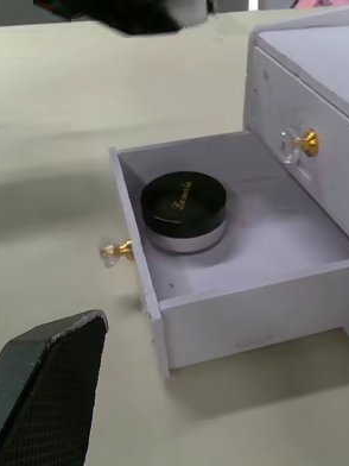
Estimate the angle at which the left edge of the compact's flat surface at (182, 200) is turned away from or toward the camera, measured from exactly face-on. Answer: away by 1 degree
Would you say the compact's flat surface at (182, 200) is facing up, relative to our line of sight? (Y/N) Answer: Y
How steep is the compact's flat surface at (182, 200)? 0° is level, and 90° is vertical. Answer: 6 degrees
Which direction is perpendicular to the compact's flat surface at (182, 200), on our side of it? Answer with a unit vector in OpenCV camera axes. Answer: [-0.03, -0.71, -0.71]
